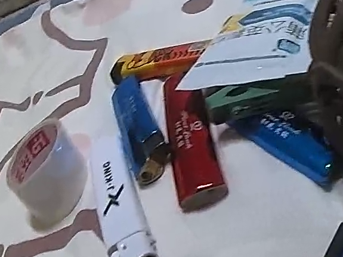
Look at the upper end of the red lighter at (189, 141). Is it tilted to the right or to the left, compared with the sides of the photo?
Left.
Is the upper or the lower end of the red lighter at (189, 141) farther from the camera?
Upper.
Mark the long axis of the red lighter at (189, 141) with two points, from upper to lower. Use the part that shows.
(177, 74) and (207, 206)
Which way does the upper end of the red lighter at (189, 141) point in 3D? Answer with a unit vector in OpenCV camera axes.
(-0.13, -0.68, 0.73)
